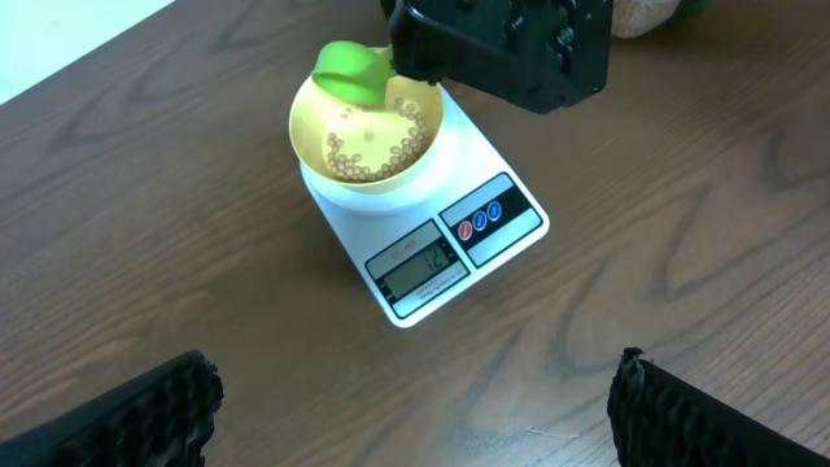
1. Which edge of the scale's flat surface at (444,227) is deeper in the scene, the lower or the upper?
The upper edge.
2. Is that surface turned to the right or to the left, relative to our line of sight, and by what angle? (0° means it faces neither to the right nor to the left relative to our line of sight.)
0°.
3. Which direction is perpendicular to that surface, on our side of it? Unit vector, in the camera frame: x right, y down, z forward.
[-0.06, -0.23, -0.97]
